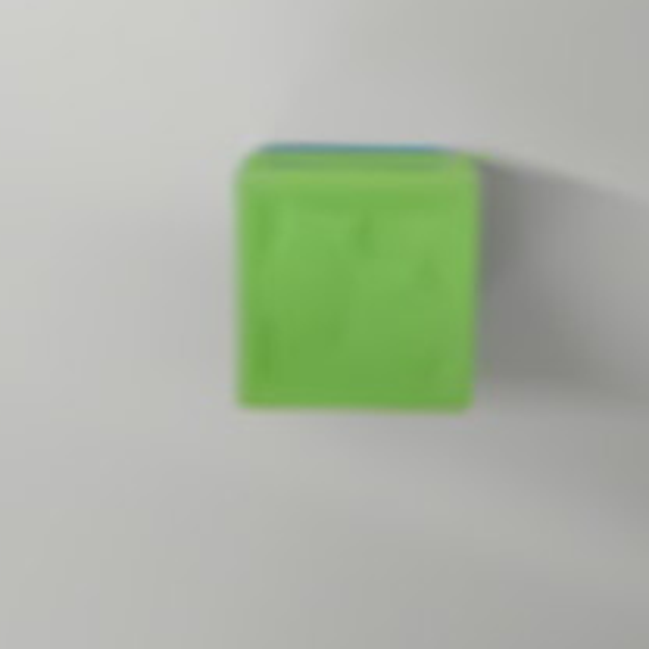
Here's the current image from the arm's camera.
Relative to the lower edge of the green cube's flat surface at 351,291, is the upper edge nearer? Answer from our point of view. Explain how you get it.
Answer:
Normal (right, down, forward): [0.00, 0.16, -0.99]
Result: Yes
